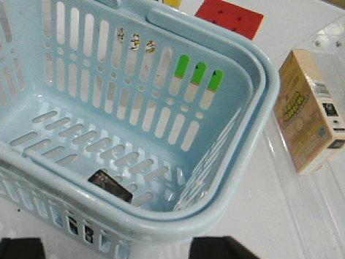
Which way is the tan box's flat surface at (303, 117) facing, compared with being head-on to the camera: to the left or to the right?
to the left
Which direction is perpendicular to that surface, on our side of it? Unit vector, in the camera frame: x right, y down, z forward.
[-0.96, -0.02, -0.27]
